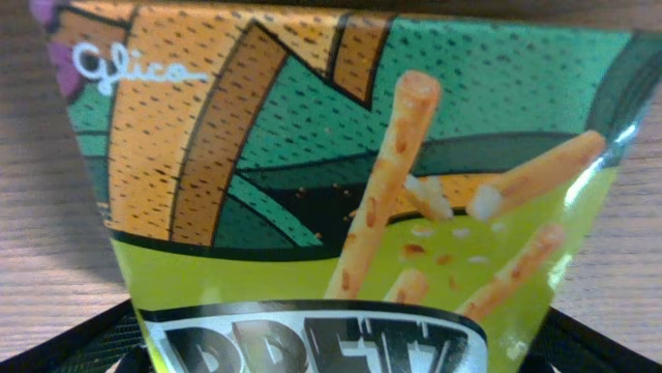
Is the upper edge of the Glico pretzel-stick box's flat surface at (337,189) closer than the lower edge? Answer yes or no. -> yes
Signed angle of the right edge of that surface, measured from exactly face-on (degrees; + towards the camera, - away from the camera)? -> 2
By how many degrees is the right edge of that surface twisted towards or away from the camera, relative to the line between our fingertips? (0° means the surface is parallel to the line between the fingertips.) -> towards by 2 degrees
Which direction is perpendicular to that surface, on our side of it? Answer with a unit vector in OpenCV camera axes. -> [-0.04, 0.38, -0.92]
